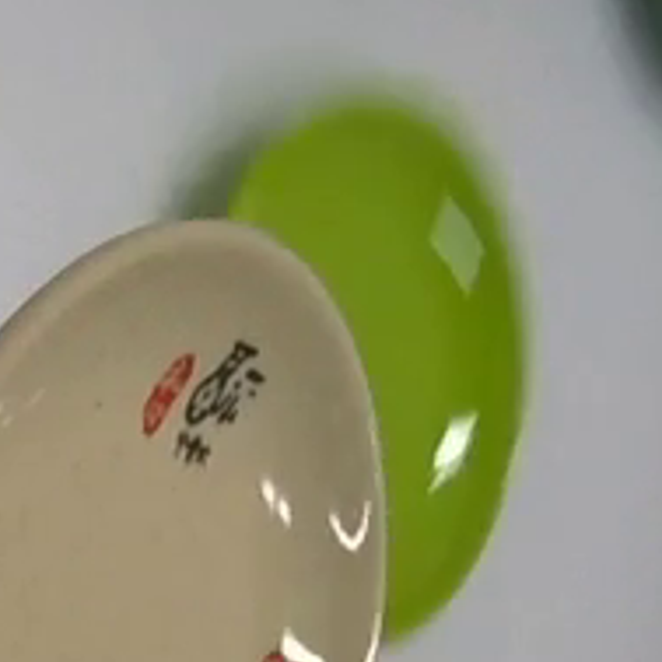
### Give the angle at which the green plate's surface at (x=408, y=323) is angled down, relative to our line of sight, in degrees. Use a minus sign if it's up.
-5

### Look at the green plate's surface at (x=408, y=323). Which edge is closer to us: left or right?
The left edge.

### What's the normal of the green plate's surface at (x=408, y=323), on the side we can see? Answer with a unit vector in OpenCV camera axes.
x=0.79, y=-0.05, z=-0.61

